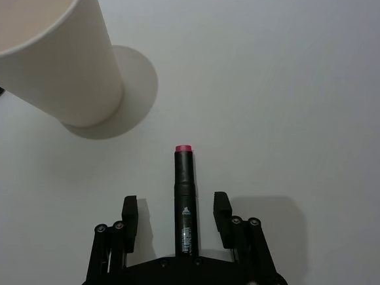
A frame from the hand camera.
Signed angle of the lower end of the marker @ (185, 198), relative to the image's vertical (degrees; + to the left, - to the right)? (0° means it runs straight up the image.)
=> -2
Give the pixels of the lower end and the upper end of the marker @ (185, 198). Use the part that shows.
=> (187, 257) and (183, 145)
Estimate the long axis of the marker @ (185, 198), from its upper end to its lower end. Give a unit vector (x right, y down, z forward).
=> x=0.05, y=0.95, z=-0.29
